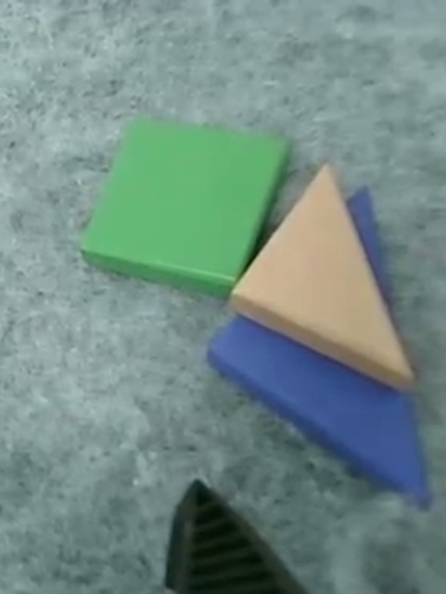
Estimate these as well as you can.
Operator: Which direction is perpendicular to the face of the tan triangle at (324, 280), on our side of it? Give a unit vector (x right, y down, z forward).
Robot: (0.05, -0.44, -0.90)
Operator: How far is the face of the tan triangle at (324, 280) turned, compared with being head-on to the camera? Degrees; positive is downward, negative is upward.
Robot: -27
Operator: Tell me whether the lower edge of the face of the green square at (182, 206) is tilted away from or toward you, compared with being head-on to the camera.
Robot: toward
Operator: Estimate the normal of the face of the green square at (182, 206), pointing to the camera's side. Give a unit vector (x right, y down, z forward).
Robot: (0.05, -0.41, -0.91)
